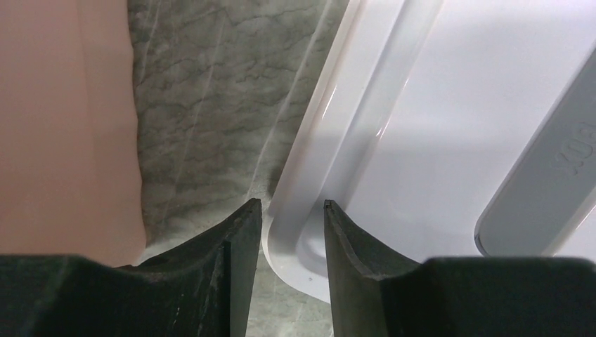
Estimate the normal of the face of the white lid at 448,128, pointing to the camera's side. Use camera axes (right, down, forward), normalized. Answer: [-0.14, 0.28, -0.95]
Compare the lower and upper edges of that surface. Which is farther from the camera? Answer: Lower.
